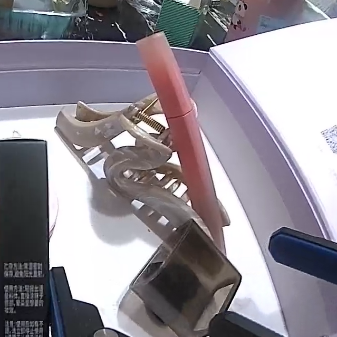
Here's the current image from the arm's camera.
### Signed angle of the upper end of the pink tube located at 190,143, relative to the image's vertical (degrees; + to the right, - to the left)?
-18

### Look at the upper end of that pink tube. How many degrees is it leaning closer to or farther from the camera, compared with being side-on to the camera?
Closer by 21 degrees

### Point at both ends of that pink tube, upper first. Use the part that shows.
147,36 and 218,254

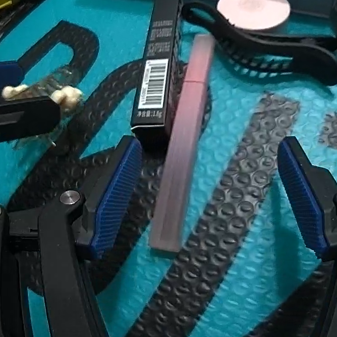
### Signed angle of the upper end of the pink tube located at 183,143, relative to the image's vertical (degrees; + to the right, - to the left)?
11

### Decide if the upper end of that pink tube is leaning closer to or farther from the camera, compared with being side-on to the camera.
Farther

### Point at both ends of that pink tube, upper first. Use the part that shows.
206,33 and 162,251

